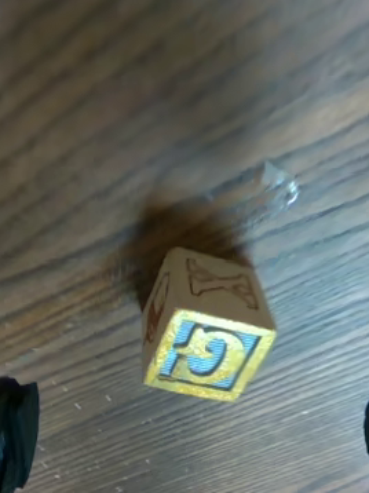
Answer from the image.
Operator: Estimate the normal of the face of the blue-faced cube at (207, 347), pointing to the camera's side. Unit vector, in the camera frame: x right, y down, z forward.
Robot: (0.06, 0.49, -0.87)
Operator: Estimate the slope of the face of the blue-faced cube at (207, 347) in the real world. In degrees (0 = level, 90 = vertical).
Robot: 2 degrees.
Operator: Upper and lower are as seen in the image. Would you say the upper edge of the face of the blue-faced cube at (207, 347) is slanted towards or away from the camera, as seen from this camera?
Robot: Towards.
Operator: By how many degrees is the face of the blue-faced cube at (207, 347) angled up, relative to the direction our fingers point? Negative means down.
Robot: -3
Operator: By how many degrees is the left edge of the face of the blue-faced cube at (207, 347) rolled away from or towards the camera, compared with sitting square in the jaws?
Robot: 4 degrees towards.
